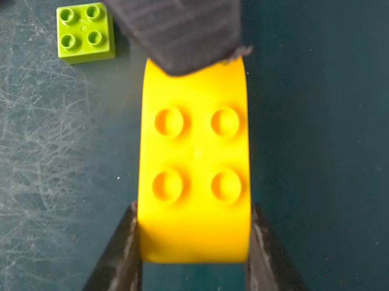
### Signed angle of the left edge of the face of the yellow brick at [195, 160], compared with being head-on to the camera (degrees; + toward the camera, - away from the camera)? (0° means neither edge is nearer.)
3

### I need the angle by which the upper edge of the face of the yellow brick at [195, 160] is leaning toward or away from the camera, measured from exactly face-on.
7° toward

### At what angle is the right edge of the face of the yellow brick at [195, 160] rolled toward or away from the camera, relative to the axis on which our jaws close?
1° away

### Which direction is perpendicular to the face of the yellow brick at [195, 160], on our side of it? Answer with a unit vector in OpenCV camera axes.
(0.05, 0.07, -1.00)

